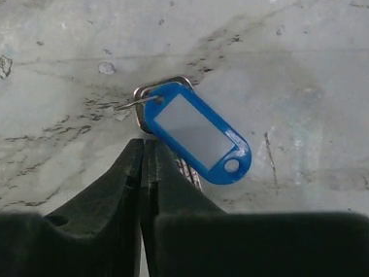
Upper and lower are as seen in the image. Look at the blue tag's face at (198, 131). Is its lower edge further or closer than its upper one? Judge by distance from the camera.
Further.

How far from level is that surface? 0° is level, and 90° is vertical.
2 degrees.

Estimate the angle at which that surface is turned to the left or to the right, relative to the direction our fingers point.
To the left by 6 degrees.

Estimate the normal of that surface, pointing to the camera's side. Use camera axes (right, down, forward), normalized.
[-0.01, 0.30, -0.95]

